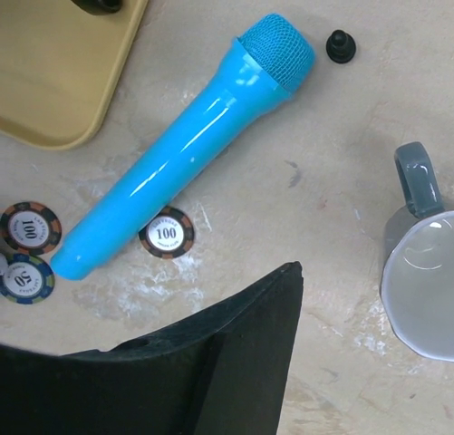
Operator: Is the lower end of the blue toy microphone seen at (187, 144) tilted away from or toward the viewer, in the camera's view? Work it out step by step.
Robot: Ends: lower (61, 276); upper (298, 30)
Axis, upper to lower (right, down, forward): (-0.62, 0.65, 0.43)
Result: Away from the viewer
